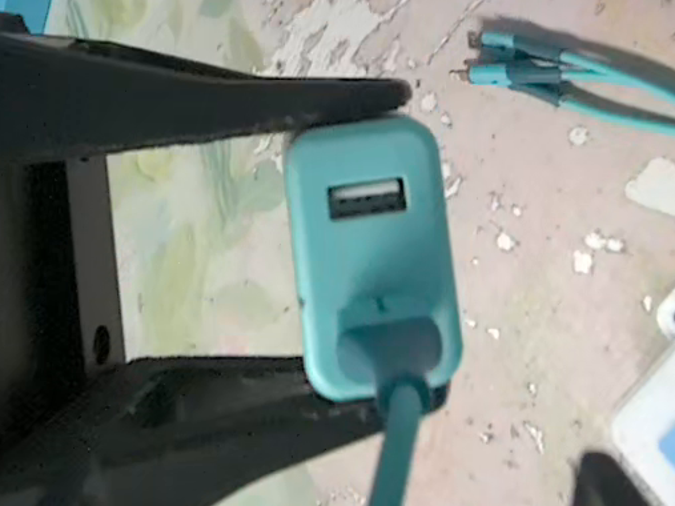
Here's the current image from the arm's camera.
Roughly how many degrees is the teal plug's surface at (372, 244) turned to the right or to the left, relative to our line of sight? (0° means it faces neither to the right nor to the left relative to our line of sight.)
8° right

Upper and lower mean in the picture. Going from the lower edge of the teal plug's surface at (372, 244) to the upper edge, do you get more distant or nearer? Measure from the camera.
nearer

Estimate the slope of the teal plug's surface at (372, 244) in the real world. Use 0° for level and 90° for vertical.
45°

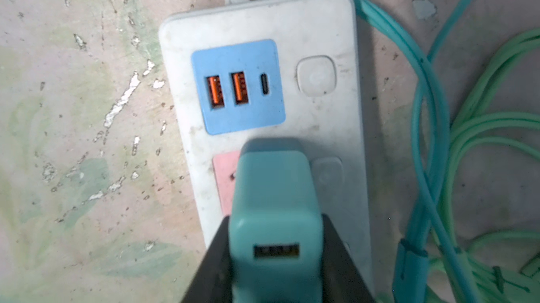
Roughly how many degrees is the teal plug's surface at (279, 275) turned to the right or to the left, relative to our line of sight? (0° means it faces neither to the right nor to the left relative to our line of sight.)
5° right

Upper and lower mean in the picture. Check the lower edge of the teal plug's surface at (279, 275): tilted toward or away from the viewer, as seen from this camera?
away

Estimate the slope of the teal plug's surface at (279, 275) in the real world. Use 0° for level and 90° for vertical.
3°

